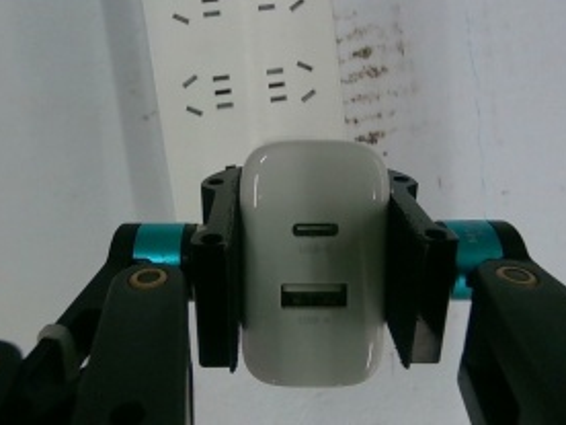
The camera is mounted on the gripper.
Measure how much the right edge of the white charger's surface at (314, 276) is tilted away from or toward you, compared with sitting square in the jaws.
2° toward.
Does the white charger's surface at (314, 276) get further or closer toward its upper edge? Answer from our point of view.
Closer.
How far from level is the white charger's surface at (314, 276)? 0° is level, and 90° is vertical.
6°.
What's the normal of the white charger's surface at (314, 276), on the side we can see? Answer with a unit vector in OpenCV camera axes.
[0.02, 0.20, -0.98]
